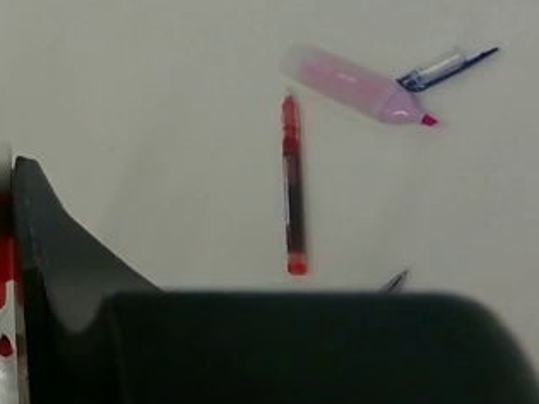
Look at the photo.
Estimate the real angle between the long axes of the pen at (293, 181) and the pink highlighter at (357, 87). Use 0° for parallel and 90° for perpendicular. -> 49°
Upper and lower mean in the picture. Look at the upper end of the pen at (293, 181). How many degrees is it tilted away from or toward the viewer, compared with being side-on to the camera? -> 22° away
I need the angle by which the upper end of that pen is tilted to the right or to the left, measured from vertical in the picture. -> 3° left
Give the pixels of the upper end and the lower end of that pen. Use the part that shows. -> (289, 91) and (297, 275)
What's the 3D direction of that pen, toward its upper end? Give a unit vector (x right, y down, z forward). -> (0.00, -0.94, 0.35)
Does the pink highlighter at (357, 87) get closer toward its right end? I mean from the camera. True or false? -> True
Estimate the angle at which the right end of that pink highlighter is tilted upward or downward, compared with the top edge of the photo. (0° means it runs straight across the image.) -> 25° down
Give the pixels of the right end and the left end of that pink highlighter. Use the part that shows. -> (436, 124) and (284, 54)
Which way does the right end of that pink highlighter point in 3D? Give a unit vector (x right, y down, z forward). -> (0.67, 0.50, -0.55)
